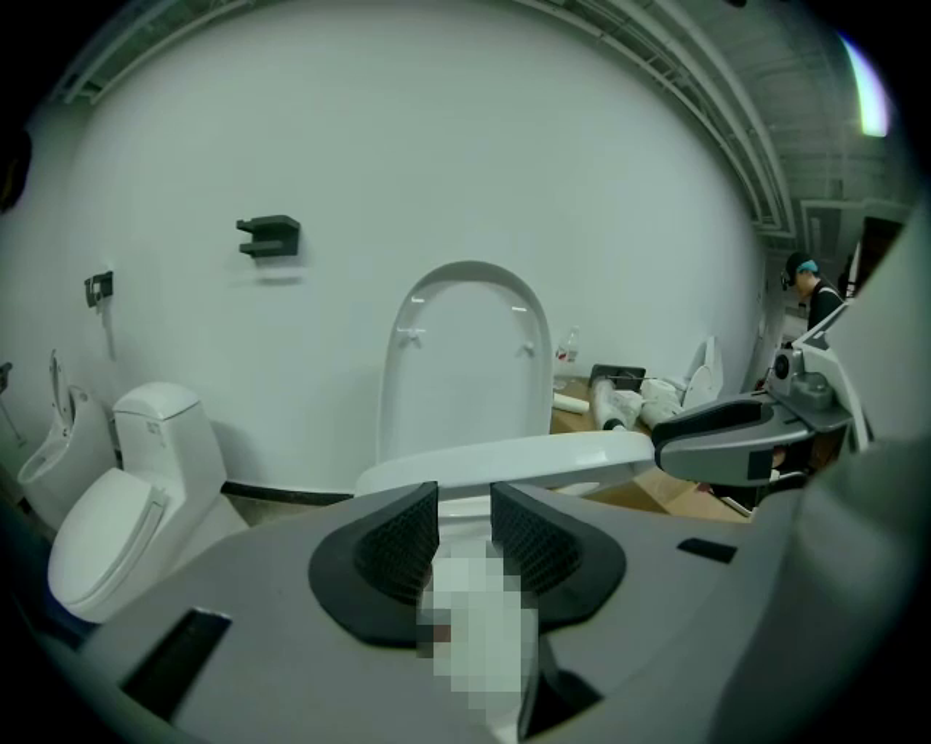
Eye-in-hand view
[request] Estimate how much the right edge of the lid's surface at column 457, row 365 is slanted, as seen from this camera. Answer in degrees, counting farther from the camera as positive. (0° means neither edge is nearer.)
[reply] 8
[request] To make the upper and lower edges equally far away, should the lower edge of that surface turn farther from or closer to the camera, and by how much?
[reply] turn it closer to the camera by 6 degrees
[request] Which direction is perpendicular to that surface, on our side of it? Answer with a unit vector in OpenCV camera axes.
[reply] [0.18, 0.13, -0.98]
